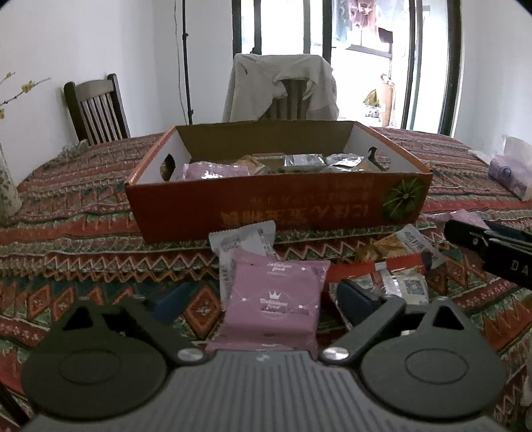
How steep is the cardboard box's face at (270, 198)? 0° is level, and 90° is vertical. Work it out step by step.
Normal (right, down, forward): (0.11, 0.60, -0.79)
Up: (0.00, -0.82, -0.58)
Result: 88 deg

